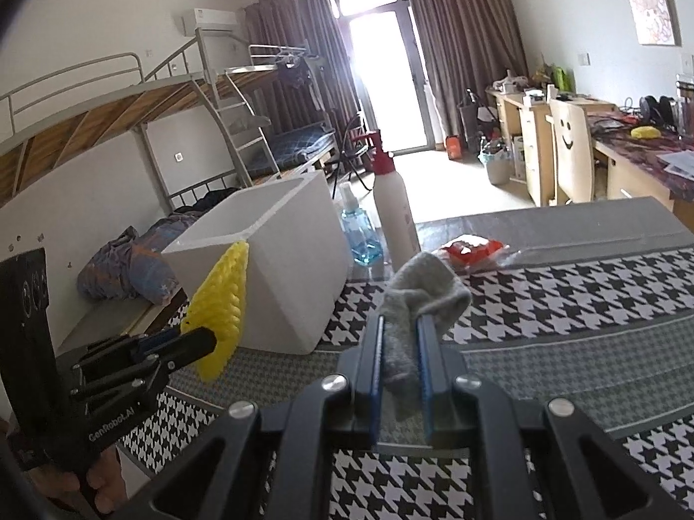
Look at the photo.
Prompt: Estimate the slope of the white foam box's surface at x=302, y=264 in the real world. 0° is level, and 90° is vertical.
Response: 89°

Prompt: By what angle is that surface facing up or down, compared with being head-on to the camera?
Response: up by 4°

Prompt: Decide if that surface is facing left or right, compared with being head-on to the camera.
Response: right

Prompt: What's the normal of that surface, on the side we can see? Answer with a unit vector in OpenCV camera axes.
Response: (0.90, -0.05, -0.44)

